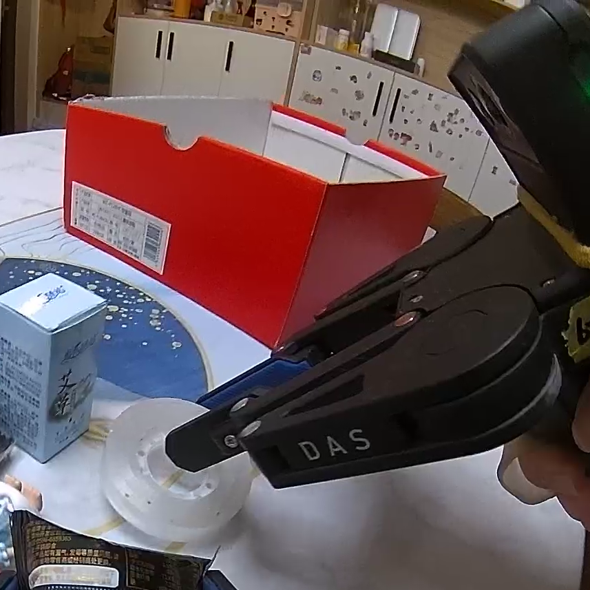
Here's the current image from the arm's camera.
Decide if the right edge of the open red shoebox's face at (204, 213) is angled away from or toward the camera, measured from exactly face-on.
Toward
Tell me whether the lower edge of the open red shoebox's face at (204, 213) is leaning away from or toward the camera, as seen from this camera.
Away
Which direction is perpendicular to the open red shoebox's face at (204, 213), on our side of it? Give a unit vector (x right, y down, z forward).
(-0.50, 0.26, -0.83)
